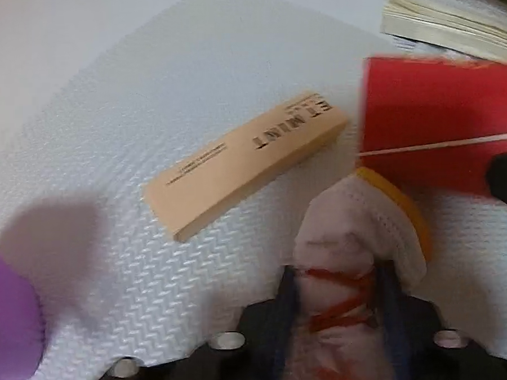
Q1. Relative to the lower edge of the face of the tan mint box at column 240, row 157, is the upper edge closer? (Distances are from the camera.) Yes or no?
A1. No.

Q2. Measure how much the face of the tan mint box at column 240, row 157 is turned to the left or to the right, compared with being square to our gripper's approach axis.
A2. 10° right.

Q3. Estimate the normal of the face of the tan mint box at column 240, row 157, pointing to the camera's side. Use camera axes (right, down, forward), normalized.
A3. x=-0.06, y=-0.47, z=-0.88

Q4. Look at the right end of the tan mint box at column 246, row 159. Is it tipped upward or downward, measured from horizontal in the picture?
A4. Up.

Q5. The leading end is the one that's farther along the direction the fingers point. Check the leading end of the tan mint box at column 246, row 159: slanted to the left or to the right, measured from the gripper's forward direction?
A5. Right.

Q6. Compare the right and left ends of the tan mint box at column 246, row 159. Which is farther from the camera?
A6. Right.

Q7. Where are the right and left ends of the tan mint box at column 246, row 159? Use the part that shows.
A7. column 340, row 104 and column 155, row 219

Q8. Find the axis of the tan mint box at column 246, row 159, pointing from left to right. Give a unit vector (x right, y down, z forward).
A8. x=0.82, y=-0.54, z=0.22

